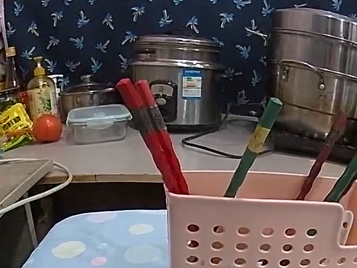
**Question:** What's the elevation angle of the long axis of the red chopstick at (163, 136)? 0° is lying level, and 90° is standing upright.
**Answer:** 61°

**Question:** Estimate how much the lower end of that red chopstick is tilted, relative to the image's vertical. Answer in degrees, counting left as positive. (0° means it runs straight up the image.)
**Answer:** -22

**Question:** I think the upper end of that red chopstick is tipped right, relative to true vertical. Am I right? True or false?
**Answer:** false

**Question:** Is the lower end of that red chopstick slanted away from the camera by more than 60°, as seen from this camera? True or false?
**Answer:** false

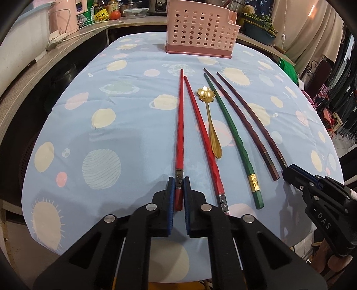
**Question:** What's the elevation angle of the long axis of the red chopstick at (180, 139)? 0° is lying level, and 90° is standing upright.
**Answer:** 1°

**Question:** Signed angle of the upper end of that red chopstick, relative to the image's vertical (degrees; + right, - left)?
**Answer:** 1

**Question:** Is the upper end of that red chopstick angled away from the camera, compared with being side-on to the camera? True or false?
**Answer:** true

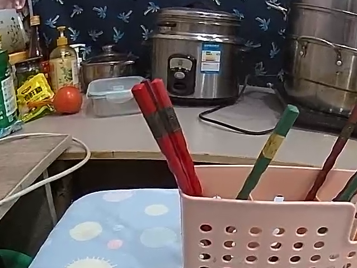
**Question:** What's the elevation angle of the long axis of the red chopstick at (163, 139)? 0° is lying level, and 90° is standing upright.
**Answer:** 64°

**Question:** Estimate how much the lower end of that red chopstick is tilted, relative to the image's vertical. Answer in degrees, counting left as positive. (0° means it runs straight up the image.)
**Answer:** -26

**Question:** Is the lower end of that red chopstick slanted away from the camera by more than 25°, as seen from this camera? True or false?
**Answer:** true

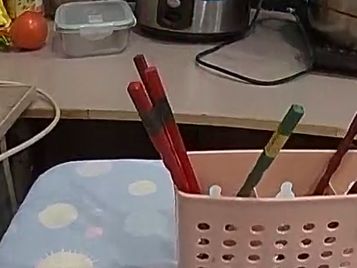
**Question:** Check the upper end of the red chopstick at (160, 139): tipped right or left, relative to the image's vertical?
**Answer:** left

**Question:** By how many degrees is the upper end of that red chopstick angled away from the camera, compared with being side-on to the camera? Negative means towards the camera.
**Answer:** -45

